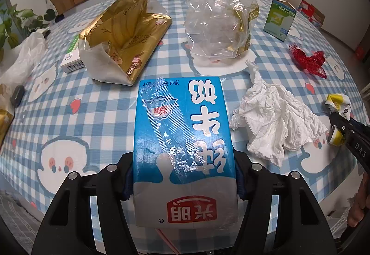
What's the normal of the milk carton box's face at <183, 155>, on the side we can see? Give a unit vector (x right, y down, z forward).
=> (-0.01, -0.33, -0.94)
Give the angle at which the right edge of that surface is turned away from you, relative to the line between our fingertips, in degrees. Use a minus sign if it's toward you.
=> -2
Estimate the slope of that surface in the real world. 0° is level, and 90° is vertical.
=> 0°
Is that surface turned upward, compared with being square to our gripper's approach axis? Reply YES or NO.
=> YES
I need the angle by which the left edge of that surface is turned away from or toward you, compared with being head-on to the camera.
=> away by 1°
